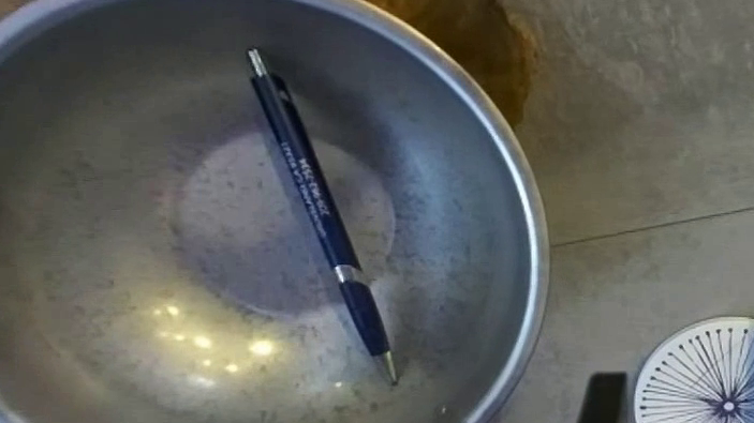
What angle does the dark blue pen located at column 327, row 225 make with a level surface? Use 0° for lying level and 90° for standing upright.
5°
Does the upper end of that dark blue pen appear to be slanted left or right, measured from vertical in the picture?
Left
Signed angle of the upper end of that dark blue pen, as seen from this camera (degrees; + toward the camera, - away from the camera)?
7
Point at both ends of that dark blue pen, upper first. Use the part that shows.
column 253, row 48 and column 394, row 384
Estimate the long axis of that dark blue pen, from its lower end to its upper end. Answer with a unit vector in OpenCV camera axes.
(-0.32, -0.94, -0.12)
